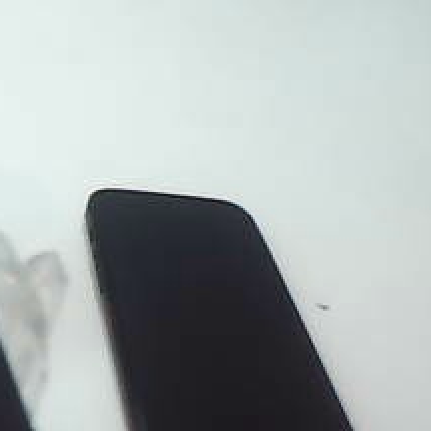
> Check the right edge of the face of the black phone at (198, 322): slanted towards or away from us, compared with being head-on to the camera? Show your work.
Normal (right, down, forward): x=0.27, y=-0.79, z=-0.55
Result: Away from us.
